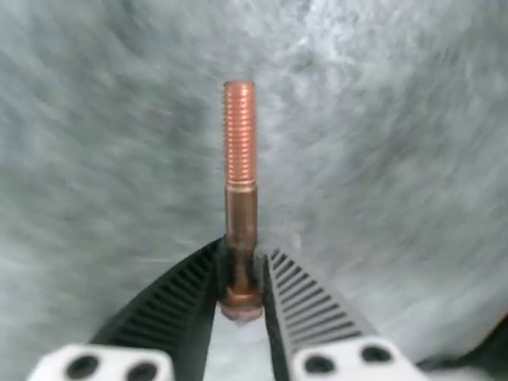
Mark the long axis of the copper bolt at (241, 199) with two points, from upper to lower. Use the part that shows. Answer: (241, 81) and (241, 320)
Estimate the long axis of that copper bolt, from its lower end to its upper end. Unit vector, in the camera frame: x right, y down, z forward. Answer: (0.01, -0.96, -0.29)
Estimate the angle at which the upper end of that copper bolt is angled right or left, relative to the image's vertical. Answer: 0°
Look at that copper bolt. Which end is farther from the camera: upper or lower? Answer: Lower
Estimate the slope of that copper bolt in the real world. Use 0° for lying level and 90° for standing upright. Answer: 10°
